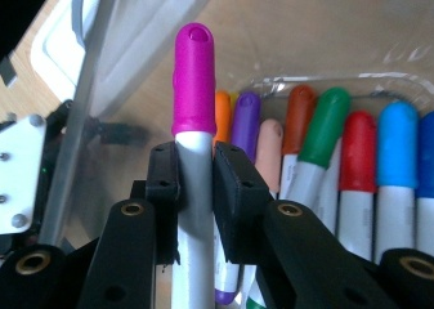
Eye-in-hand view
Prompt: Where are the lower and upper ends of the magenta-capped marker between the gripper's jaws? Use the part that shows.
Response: (195, 135) and (194, 22)

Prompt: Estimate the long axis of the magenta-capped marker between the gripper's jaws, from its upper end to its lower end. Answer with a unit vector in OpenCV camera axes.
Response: x=0.01, y=0.99, z=-0.15

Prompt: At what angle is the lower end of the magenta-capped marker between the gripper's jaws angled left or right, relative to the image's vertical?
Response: 0°.

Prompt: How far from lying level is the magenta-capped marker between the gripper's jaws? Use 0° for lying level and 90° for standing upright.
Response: 3°.

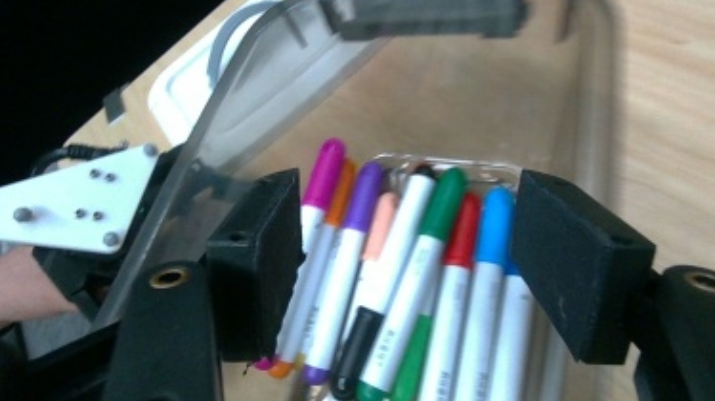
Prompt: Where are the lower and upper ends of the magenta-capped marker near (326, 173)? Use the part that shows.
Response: (314, 208) and (337, 139)

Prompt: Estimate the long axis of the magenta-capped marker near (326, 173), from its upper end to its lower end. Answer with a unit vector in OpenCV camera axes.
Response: x=-0.29, y=0.92, z=-0.27

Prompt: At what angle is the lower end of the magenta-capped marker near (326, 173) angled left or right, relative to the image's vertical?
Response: Left by 19°.

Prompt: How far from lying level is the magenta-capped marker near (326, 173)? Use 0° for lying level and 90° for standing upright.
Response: 3°.

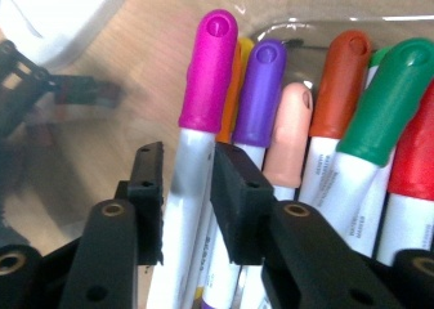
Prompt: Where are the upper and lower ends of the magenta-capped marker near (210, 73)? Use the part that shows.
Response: (220, 10) and (200, 130)

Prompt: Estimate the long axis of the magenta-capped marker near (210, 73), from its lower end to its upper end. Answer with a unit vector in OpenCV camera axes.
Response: x=0.17, y=-0.98, z=-0.08

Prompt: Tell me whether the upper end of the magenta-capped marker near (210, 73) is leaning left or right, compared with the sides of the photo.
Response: Right.

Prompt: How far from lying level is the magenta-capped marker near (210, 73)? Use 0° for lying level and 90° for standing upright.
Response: 2°.

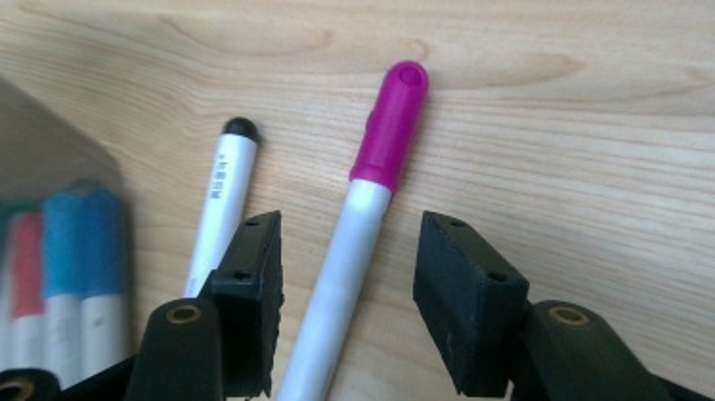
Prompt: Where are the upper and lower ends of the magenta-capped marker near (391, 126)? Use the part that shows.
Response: (414, 62) and (371, 185)

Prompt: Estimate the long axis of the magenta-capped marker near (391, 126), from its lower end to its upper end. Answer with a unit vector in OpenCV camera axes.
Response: x=0.32, y=-0.92, z=0.22

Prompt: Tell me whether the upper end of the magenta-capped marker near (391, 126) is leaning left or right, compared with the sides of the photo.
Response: Right.

